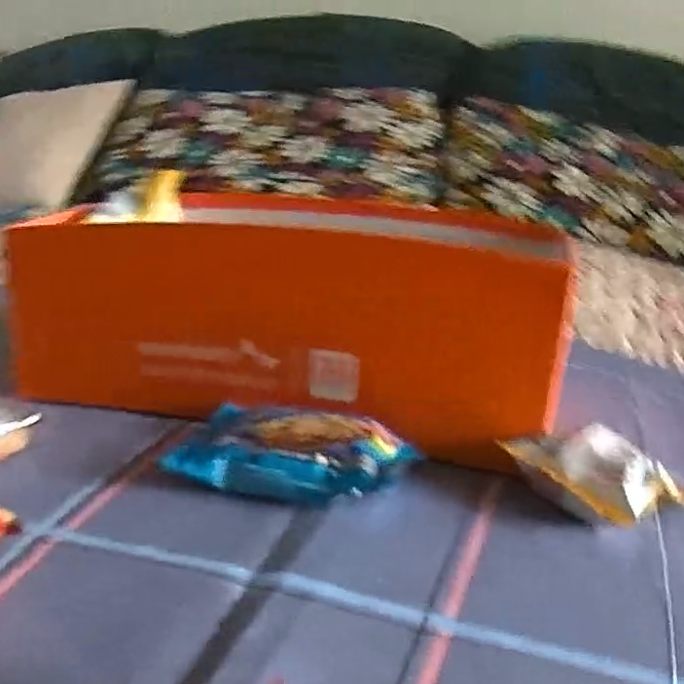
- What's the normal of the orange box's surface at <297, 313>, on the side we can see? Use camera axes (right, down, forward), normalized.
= (-0.27, 0.26, -0.93)
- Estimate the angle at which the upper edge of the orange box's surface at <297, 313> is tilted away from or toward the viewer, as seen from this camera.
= Toward the viewer by 14 degrees
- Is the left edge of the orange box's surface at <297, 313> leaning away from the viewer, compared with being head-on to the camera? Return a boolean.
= True
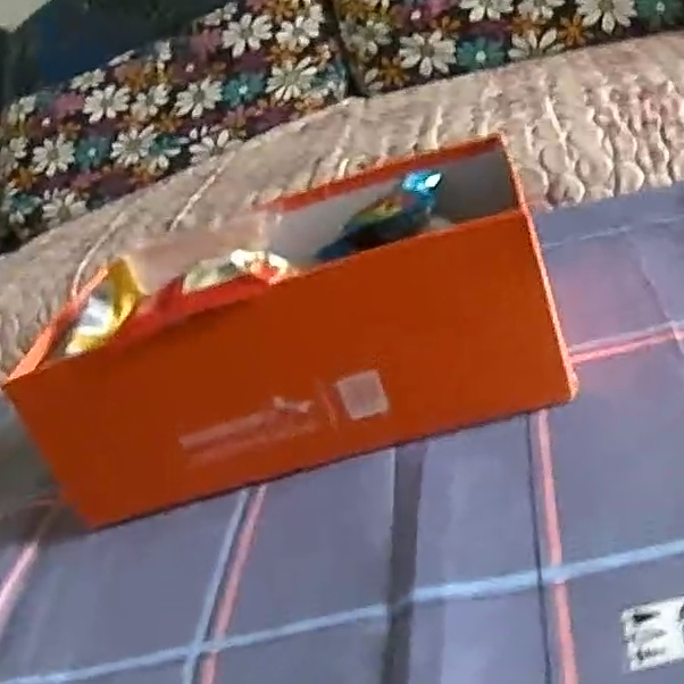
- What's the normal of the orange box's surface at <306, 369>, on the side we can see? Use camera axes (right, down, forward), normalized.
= (-0.10, 0.44, -0.89)
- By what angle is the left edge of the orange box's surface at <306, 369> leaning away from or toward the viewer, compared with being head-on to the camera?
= Away from the viewer by 9 degrees
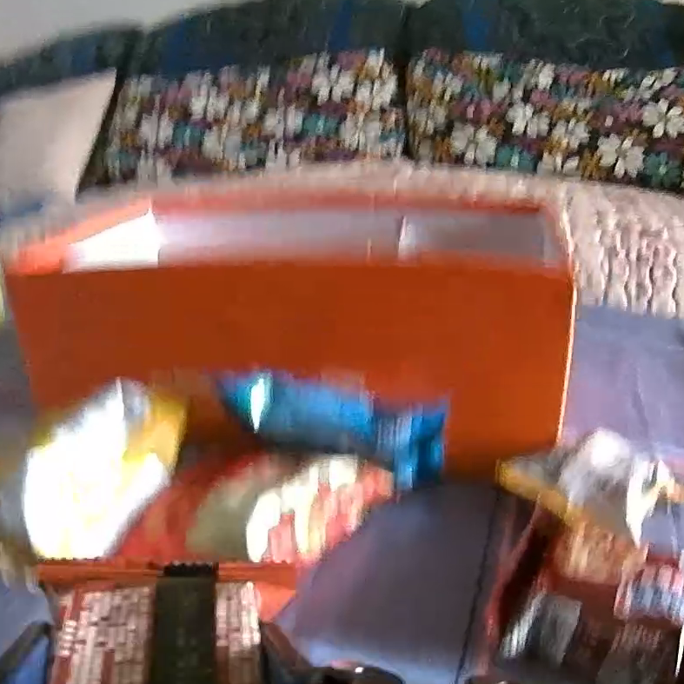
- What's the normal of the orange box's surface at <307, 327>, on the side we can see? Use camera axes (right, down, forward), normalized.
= (-0.24, 0.37, -0.90)
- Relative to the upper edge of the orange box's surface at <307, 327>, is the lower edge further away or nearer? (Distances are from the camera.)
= Further away
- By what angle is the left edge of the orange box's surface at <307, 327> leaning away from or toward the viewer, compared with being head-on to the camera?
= Away from the viewer by 18 degrees
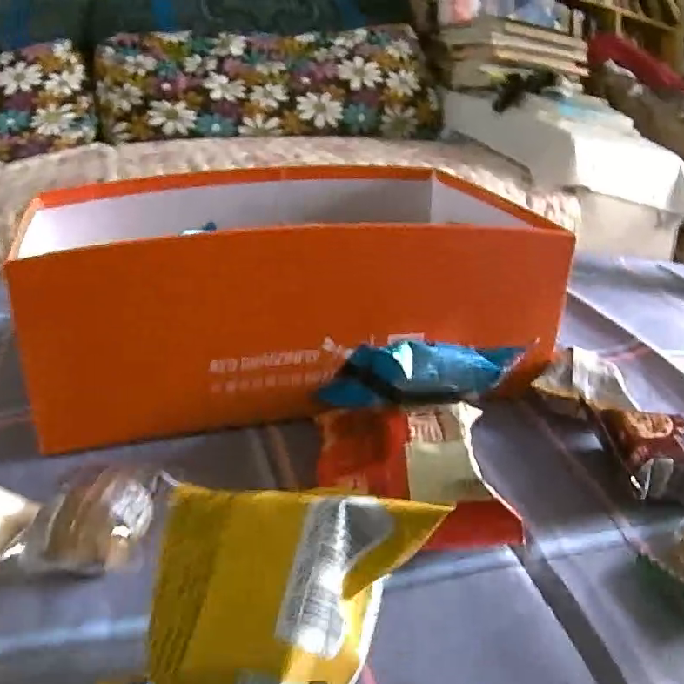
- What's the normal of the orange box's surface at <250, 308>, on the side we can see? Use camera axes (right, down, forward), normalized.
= (0.33, 0.41, -0.85)
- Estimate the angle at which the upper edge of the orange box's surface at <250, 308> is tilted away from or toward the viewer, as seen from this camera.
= Toward the viewer by 22 degrees
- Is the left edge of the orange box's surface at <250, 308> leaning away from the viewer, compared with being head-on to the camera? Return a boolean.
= False
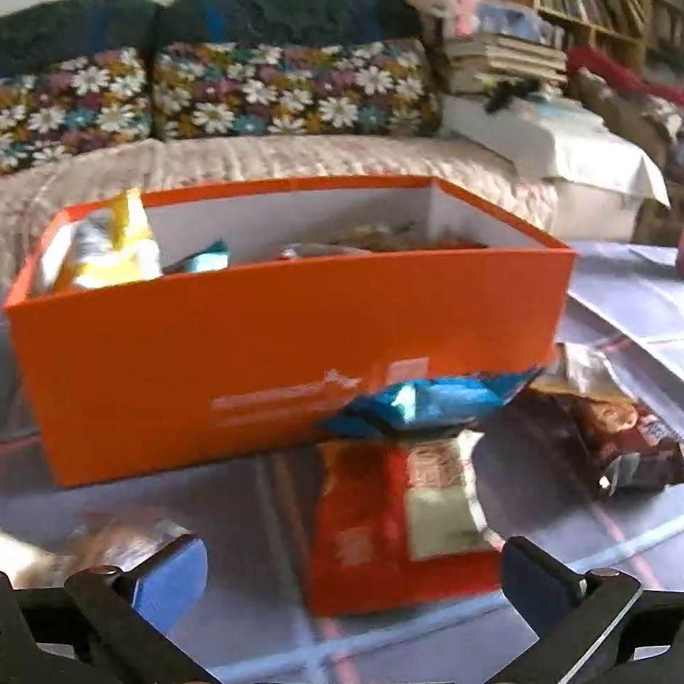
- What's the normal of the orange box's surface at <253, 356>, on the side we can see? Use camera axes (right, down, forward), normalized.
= (0.32, 0.48, -0.82)
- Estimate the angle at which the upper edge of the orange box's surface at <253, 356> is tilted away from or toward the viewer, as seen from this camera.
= Toward the viewer by 31 degrees
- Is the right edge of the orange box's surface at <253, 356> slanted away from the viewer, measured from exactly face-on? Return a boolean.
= True
